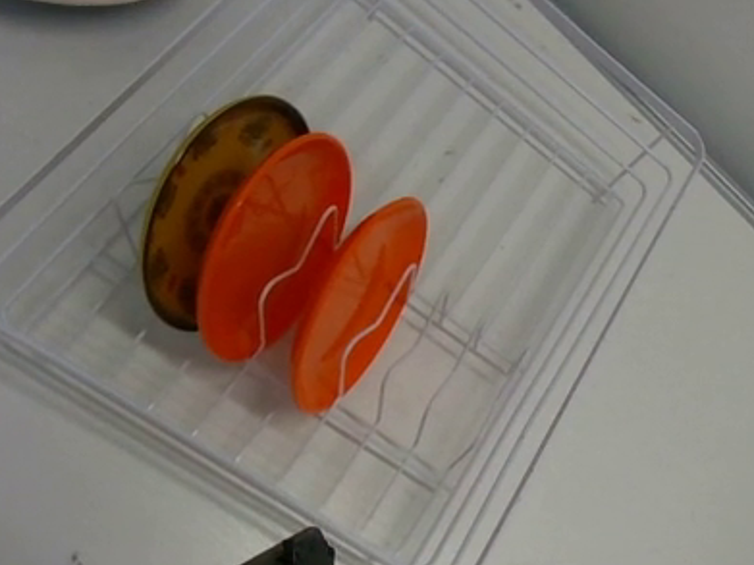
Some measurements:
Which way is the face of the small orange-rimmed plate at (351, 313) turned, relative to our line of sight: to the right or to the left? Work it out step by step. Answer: Normal (right, down, forward): (0.78, 0.35, -0.52)
Result: Right.
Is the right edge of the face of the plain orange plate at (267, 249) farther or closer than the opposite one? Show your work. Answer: Normal (right, down, forward): (0.84, 0.39, -0.38)
Result: Farther.
